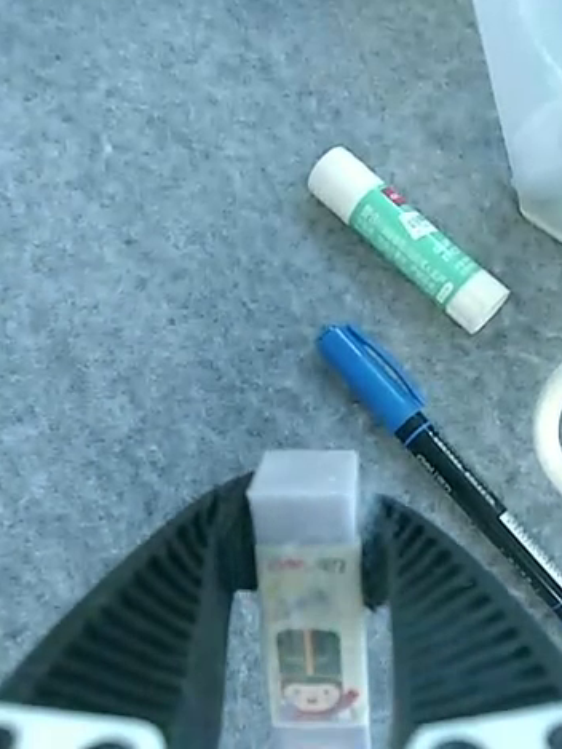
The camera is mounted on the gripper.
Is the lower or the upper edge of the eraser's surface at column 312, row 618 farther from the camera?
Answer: lower
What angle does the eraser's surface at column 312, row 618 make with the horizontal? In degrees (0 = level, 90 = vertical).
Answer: 45 degrees
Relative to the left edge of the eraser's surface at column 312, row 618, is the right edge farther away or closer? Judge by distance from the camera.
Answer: closer
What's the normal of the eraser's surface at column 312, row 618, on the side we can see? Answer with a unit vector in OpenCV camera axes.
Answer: x=-0.17, y=0.33, z=-0.93
